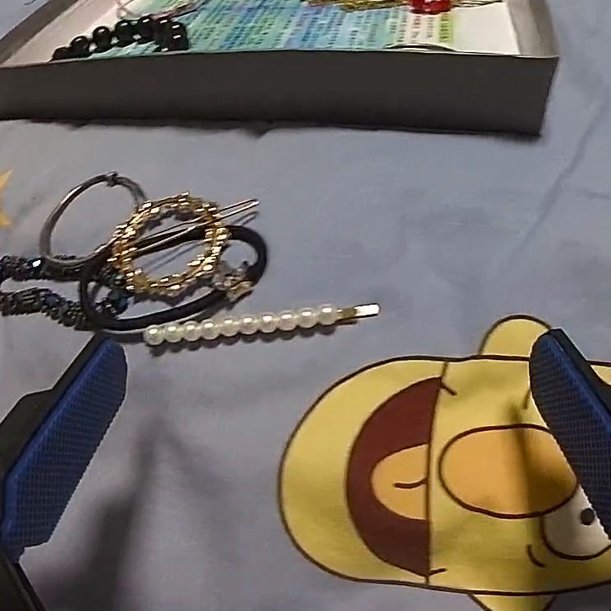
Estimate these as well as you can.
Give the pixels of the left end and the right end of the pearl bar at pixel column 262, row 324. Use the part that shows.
column 143, row 336 and column 380, row 308

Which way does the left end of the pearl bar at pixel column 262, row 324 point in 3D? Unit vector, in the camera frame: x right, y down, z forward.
(-0.99, 0.13, 0.01)

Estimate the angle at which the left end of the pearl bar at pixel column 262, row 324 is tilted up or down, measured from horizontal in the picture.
7° down

